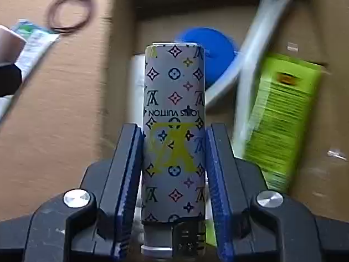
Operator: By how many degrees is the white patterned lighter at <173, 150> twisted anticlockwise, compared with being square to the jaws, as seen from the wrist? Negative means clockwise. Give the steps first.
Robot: Ends: upper <171, 43>; lower <175, 256>
Axis, lower to upper (right, down, forward): (-0.02, -1.00, 0.05)
Fingers: (-0.01, -0.49, 0.87)
Result: 2
